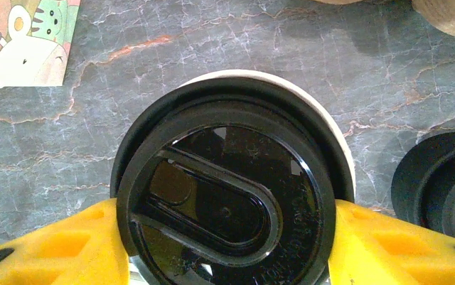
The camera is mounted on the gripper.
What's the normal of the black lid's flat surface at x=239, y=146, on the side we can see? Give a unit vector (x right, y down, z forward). x=-0.04, y=0.23, z=-0.97
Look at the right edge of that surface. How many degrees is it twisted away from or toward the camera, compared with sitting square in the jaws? toward by 2 deg
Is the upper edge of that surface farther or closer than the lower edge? closer
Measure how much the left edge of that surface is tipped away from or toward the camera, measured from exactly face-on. 0 deg
